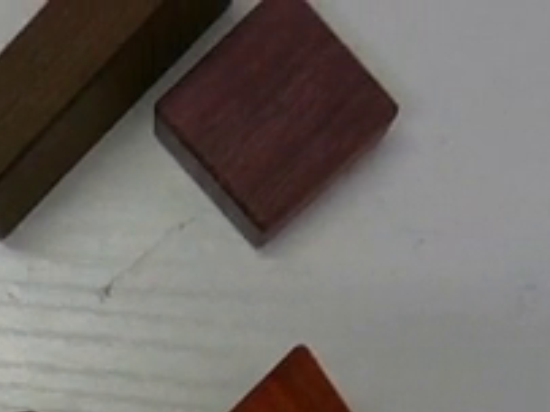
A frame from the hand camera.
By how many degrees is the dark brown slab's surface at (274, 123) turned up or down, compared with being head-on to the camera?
up by 16°
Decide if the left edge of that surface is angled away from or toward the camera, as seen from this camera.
toward
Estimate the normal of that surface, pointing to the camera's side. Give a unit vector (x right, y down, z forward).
(0.14, -0.21, -0.97)
